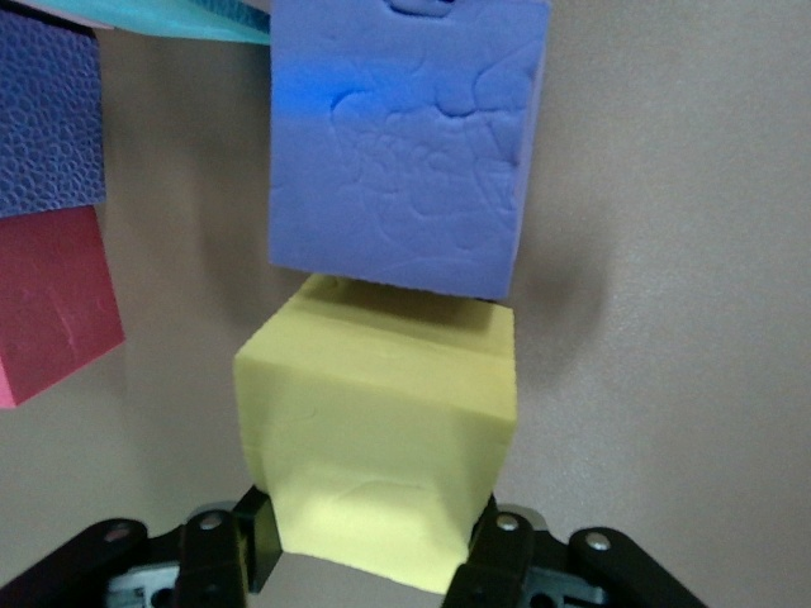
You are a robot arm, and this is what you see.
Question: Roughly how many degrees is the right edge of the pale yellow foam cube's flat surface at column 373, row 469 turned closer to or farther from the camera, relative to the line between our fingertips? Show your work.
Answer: Normal (right, down, forward): (-0.20, 0.43, -0.88)
Line between the fingertips: (1.00, -0.02, -0.01)
Result: closer by 11°

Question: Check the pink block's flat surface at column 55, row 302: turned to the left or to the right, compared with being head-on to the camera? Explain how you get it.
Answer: Normal (right, down, forward): (1.00, -0.02, -0.07)
Result: right

